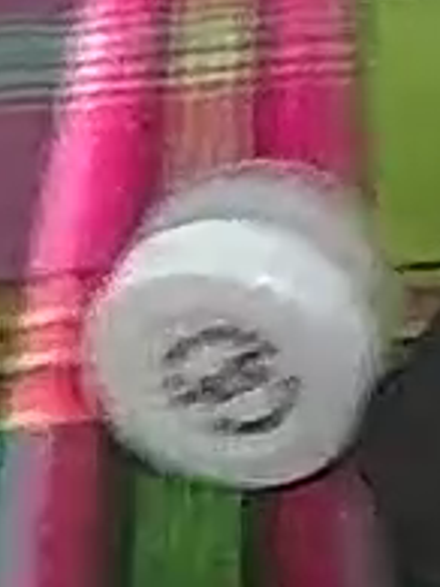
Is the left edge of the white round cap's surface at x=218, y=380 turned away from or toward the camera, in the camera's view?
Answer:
Away
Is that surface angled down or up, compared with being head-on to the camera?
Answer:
Down
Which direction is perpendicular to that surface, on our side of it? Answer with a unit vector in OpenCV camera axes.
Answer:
(-0.27, 0.54, -0.79)
